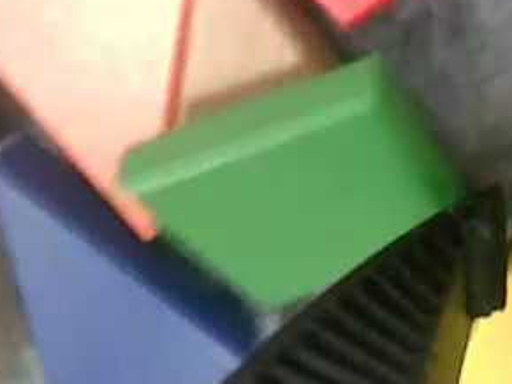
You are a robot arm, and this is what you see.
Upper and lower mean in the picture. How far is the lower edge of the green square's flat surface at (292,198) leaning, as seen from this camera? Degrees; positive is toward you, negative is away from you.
-49

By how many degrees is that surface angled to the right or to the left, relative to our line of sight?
6 degrees left

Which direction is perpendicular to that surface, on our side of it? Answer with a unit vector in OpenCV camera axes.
[-0.10, 0.74, -0.66]

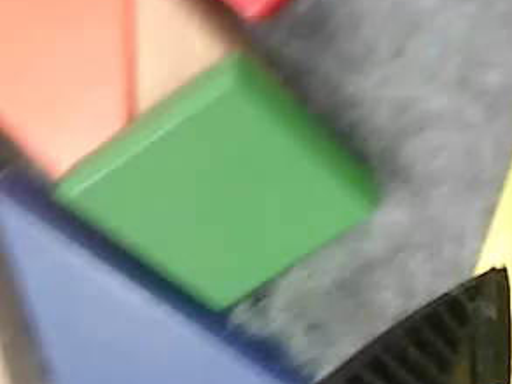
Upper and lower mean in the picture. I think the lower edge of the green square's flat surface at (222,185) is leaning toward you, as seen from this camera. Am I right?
Nope

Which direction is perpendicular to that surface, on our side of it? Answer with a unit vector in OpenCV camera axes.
[-0.18, 0.52, -0.83]

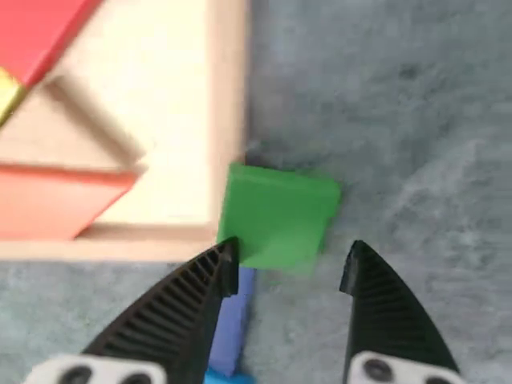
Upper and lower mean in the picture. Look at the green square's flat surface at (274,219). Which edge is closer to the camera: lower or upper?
Upper

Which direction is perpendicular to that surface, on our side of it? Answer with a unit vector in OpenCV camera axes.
[-0.04, 0.49, -0.87]

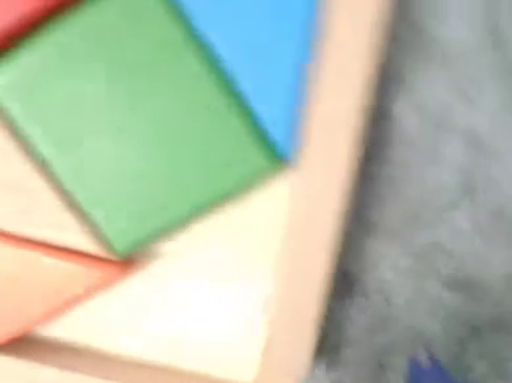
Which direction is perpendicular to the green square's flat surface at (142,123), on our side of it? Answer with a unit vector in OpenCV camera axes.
[-0.19, 0.19, -0.96]

